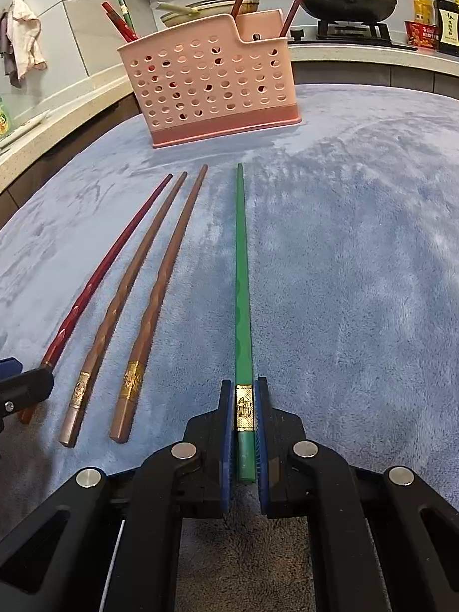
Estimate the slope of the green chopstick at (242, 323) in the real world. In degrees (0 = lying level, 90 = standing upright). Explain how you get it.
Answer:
Ends: lower (245, 482); upper (240, 163)
Axis, upper to lower (right, down, forward): (-0.01, 0.76, -0.65)
Up: (-0.23, -0.61, -0.76)
Result: 2°
